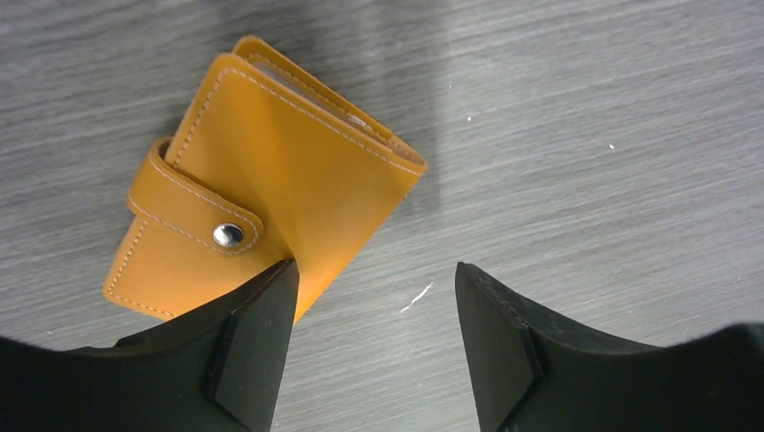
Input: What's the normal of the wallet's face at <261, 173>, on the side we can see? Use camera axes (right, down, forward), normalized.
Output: [0.22, 0.59, -0.78]
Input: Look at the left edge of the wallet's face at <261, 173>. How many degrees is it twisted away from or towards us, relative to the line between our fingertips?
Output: 12 degrees towards
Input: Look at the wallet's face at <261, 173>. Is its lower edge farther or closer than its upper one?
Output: Farther
